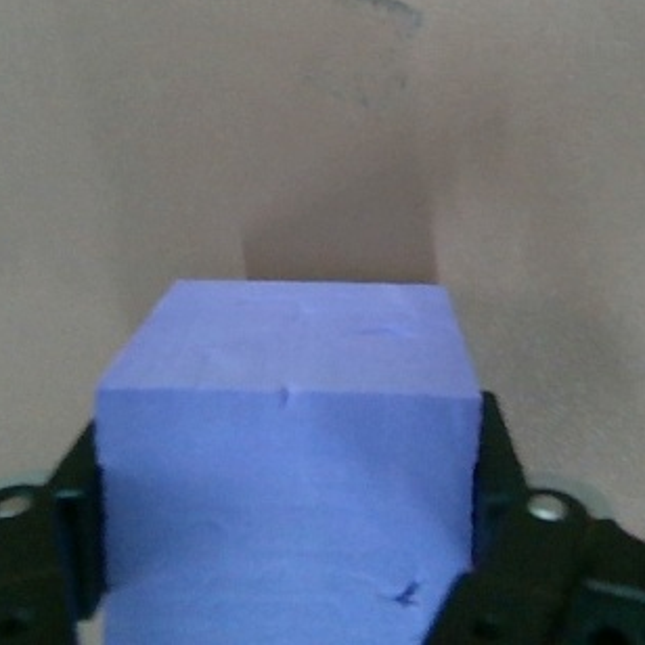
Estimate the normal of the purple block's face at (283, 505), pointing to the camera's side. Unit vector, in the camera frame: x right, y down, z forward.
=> (-0.05, 0.27, -0.96)
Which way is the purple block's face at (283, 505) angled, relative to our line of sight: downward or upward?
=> down
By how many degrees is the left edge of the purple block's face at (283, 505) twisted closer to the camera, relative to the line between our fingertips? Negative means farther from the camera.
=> -1
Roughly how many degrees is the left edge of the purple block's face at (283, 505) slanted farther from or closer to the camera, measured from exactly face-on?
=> 6° farther
